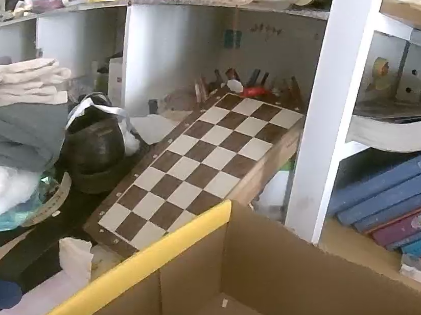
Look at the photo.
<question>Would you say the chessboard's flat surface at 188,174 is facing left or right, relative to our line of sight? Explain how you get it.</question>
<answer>Normal (right, down, forward): (-0.28, -0.69, -0.67)
Result: Left</answer>
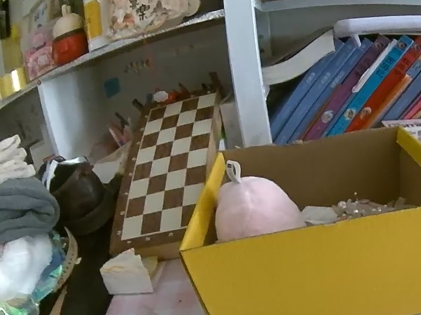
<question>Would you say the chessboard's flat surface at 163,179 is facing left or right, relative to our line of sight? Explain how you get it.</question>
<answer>Normal (right, down, forward): (-0.32, -0.63, -0.70)
Result: Left</answer>
